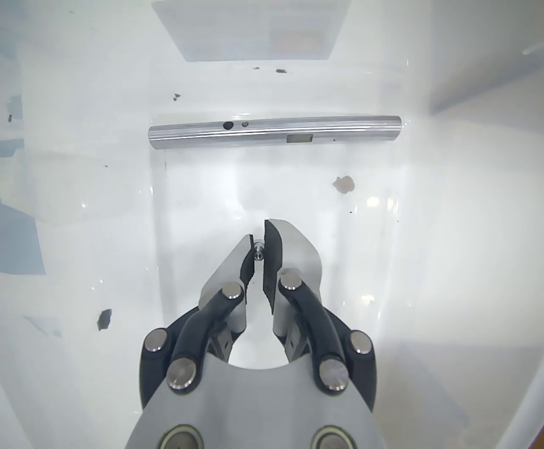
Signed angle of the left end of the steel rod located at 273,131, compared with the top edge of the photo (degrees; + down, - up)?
3
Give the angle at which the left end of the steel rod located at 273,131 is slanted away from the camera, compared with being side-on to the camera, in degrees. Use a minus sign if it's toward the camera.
-1
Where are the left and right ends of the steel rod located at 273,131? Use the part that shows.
148,139 and 402,127
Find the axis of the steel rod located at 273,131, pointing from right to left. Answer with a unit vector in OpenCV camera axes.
x=-1.00, y=0.04, z=0.01
